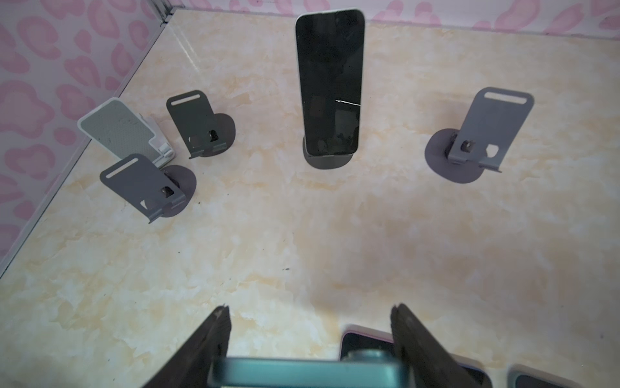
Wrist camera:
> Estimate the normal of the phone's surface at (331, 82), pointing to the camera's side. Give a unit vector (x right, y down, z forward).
[-0.05, 0.62, -0.78]
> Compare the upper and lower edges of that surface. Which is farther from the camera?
lower
